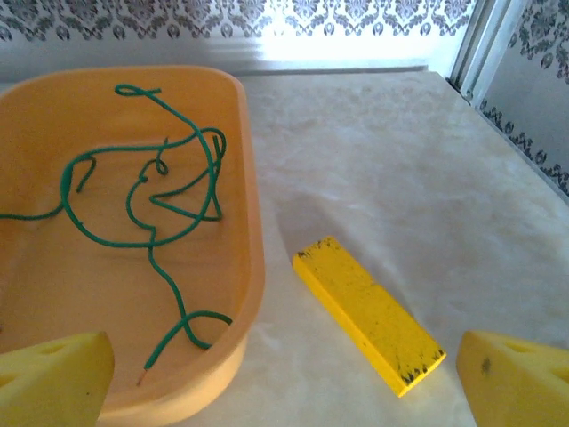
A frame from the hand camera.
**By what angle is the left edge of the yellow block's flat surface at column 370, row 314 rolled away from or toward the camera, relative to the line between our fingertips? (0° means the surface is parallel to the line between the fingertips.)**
toward by 1 degree

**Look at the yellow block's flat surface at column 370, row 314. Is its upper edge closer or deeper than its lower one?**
deeper

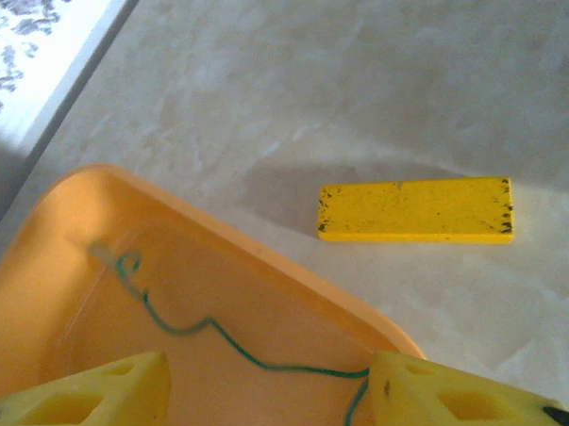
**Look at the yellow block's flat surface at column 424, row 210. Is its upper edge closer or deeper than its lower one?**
deeper

